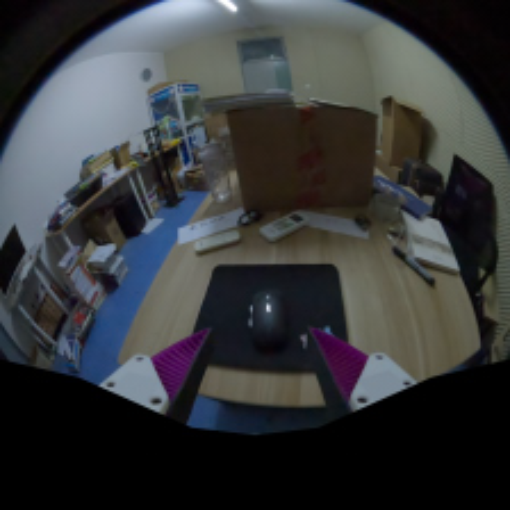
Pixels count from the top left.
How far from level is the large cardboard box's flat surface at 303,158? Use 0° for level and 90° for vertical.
90 degrees.
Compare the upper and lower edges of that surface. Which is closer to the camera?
Upper.
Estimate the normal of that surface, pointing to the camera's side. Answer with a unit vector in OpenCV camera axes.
(-0.02, 0.67, -0.74)
